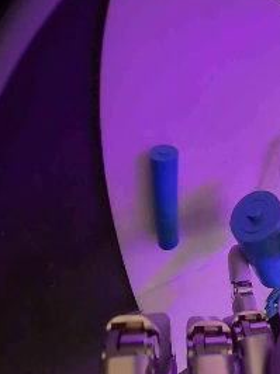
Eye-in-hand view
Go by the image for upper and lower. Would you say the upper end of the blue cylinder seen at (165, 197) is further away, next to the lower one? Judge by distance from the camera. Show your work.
Ends: upper (164, 144); lower (168, 249)
Axis, lower to upper (right, down, forward): [-0.13, -0.84, -0.53]
Result: no
